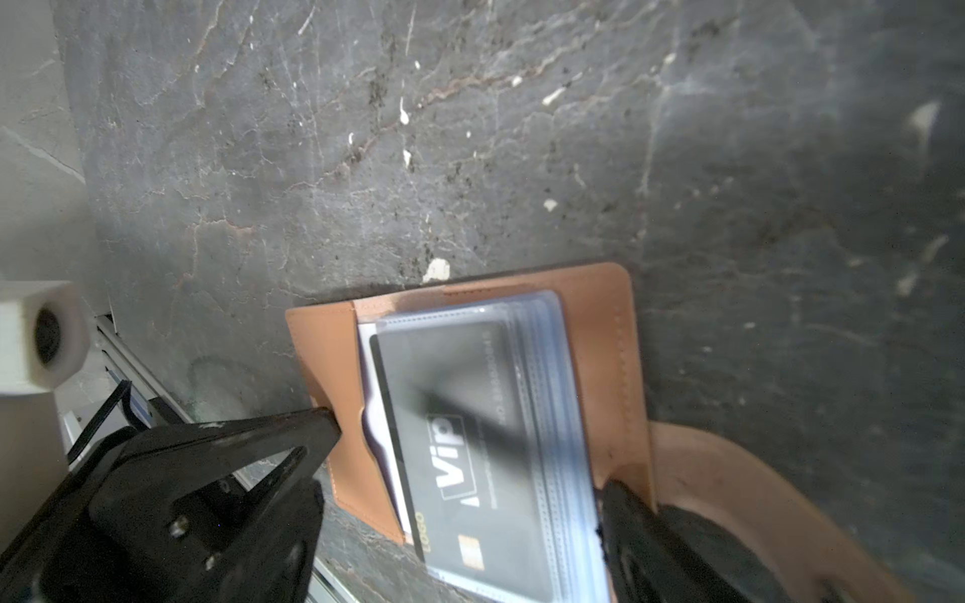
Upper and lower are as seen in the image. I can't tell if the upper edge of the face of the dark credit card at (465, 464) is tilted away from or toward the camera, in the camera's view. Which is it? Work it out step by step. Normal (right, down, forward): [-0.42, 0.20, -0.88]
Result: toward the camera
